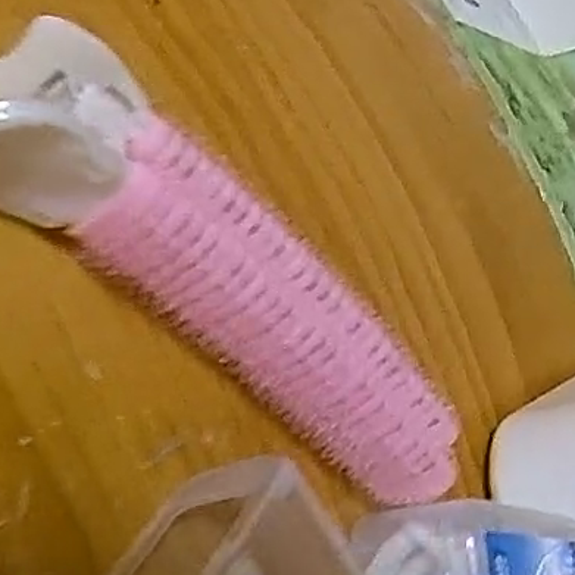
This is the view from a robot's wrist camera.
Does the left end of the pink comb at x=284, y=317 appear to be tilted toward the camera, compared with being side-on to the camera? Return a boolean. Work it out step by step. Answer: Ends: left x=102, y=162; right x=443, y=495
Axis, right to left (right, down, forward): (-0.64, -0.65, -0.41)
Result: true
